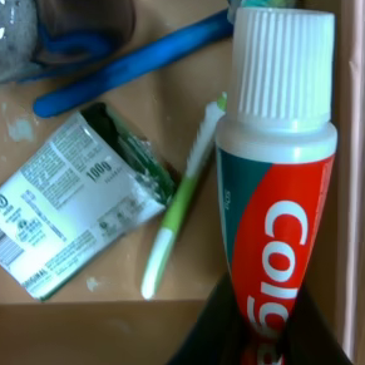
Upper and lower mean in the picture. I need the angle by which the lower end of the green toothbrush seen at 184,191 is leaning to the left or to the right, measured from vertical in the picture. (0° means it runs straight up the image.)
21 deg left
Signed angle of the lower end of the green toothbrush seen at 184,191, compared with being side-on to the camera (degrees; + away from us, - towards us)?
24
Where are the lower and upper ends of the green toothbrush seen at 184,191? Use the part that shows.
143,298 and 222,92
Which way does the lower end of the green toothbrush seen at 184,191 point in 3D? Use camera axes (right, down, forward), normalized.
(-0.33, 0.87, 0.36)
